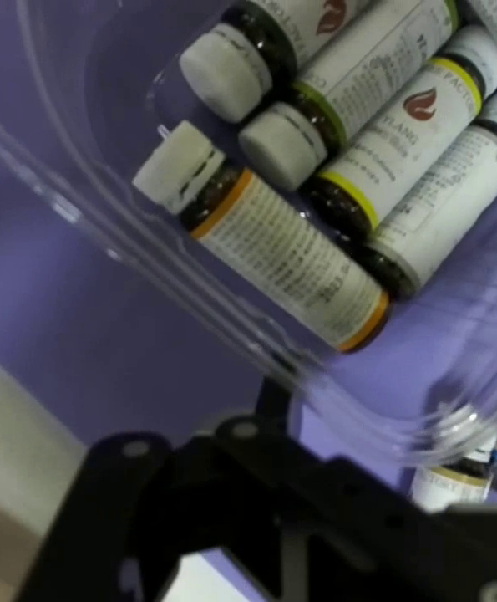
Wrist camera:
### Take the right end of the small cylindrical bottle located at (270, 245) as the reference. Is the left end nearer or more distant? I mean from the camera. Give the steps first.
Ends: left (156, 149); right (377, 334)
Axis, right to left (right, down, forward): [-0.75, -0.58, -0.32]
Result: nearer

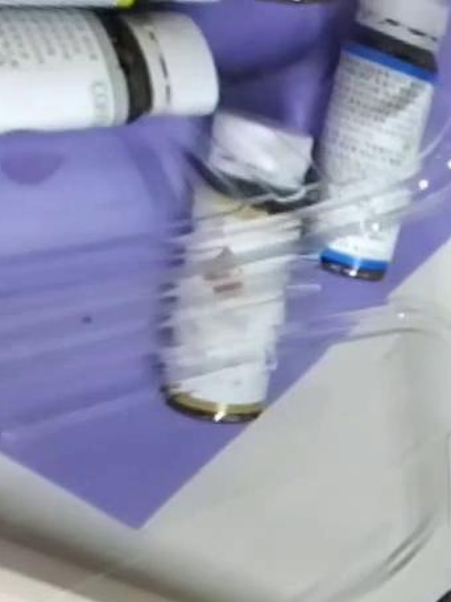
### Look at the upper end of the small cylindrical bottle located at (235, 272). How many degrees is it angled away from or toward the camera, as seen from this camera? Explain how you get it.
Ends: upper (260, 120); lower (209, 421)
Axis, lower to upper (right, down, forward): [0.18, -0.94, -0.28]
Result: 15° toward the camera

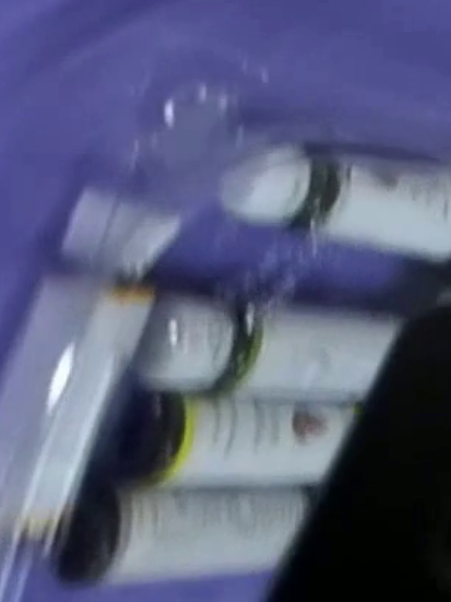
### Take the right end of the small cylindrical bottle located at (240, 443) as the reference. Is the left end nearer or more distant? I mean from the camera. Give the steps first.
Ends: left (122, 440); right (348, 446)
Axis, right to left (right, down, forward): [-0.83, -0.18, -0.52]
Result: nearer

